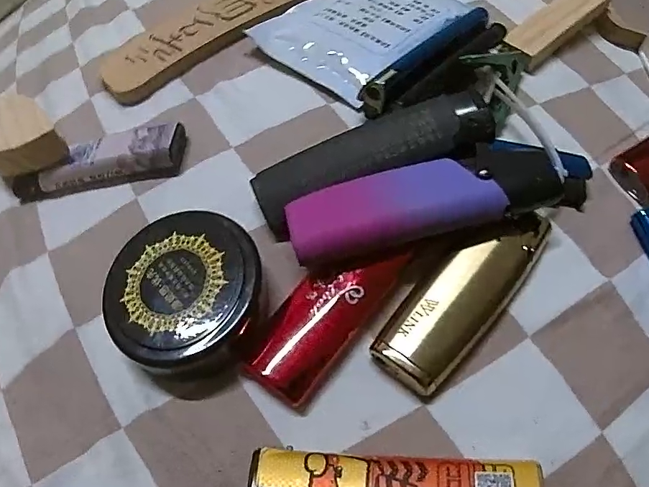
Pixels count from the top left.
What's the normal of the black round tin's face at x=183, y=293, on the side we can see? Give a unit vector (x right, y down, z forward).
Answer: x=-0.02, y=-0.48, z=-0.88
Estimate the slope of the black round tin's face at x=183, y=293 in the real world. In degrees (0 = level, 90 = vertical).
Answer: 2°.
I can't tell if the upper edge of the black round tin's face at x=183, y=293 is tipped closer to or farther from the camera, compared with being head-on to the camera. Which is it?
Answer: Farther.
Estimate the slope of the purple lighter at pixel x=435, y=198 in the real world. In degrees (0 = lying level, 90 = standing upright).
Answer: 5°.
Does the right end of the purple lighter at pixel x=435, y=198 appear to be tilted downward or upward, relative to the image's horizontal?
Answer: Up.
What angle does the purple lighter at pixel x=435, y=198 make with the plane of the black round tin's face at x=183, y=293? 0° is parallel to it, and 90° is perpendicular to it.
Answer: 6°.
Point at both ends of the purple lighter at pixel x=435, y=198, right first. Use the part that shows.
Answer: x=581, y=169 and x=291, y=242
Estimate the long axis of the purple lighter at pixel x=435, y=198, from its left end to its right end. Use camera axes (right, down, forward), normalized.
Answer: x=0.95, y=-0.31, z=0.03
